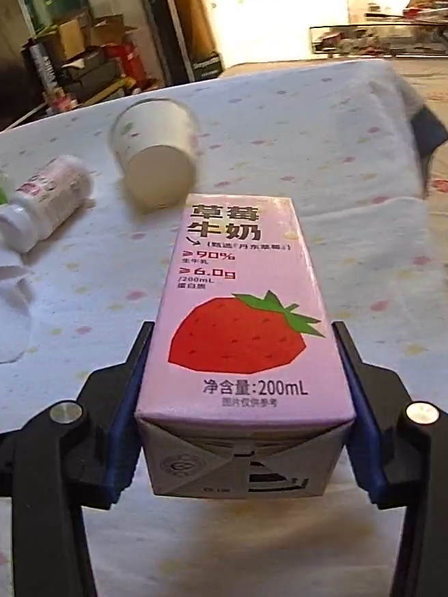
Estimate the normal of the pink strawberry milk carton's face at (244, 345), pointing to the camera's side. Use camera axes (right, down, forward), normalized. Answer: (0.02, -0.76, -0.65)
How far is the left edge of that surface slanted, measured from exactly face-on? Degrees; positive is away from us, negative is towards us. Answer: -4
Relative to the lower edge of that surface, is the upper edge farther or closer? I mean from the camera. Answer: farther
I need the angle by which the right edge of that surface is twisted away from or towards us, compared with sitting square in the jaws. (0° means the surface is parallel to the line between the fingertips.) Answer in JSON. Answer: {"direction": "away", "degrees": 2}
